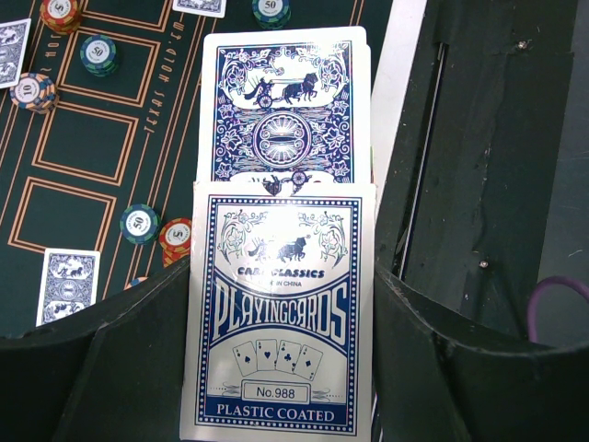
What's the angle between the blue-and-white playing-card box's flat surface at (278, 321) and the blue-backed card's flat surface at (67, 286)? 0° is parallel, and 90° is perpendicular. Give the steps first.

Normal (right, down, forward): (-0.08, -0.14, -0.99)
Other normal: (-0.04, -0.10, -0.99)
Result: 4°.

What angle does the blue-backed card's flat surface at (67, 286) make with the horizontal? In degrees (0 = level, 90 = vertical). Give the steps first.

Normal (right, down, forward): (-0.04, -0.10, -0.99)
Up: (-0.03, -0.10, -0.99)
Result: 0°.

